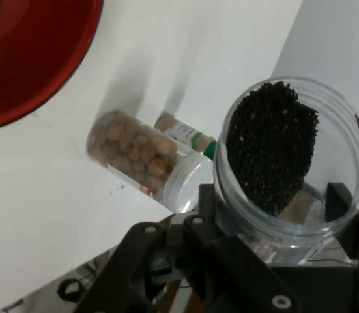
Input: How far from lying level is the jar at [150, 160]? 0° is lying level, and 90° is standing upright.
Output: 87°.
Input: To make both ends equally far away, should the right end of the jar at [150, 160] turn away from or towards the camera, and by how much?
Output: Turn it away from the camera by 27°.
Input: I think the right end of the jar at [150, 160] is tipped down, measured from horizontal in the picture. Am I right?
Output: Yes.
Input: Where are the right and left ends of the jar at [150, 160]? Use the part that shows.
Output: [204, 195] and [94, 123]
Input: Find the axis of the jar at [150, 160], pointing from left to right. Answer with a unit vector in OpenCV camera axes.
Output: [0.78, 0.49, -0.40]
